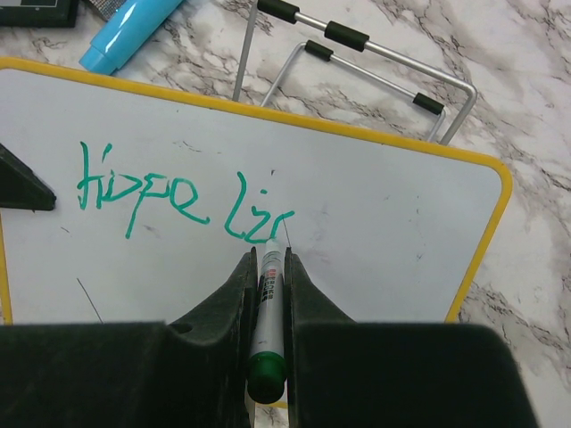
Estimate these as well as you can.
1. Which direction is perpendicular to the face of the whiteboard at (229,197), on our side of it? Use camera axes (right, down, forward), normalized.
[-0.02, 0.33, -0.94]
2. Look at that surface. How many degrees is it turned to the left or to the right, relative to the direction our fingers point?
to the left by 1 deg
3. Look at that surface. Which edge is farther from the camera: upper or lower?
the lower edge
